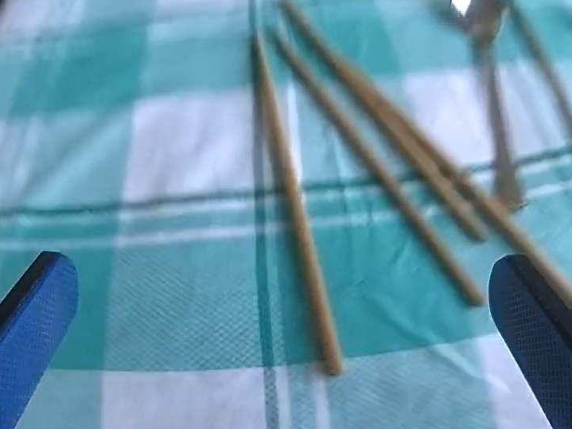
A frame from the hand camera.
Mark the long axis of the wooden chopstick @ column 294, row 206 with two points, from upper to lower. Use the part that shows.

column 252, row 35 and column 338, row 375

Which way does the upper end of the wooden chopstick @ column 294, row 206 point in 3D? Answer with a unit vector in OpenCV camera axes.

(-0.20, -0.84, 0.51)

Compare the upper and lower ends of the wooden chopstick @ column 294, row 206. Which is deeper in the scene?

The upper end.

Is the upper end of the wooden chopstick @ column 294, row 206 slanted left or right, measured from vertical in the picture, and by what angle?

14 degrees left.

